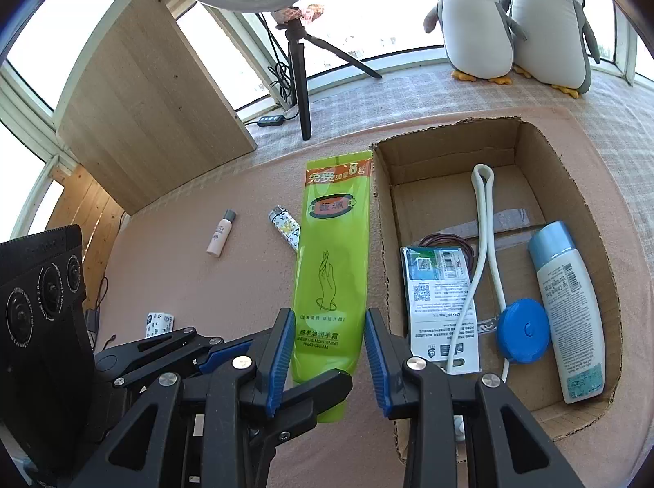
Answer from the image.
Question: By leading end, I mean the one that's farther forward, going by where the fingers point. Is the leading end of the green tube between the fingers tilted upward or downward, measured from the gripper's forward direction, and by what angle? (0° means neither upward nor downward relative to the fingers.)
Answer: 61 degrees up

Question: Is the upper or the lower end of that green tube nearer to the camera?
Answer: lower

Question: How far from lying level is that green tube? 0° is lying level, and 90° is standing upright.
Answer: 11 degrees

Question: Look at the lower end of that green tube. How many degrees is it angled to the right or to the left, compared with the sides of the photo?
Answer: 2 degrees left

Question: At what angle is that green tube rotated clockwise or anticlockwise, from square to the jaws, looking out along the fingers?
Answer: 3 degrees clockwise

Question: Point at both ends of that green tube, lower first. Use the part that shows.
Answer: (327, 384) and (336, 148)

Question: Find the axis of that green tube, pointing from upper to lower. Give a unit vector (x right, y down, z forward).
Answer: x=-0.04, y=0.96, z=-0.26

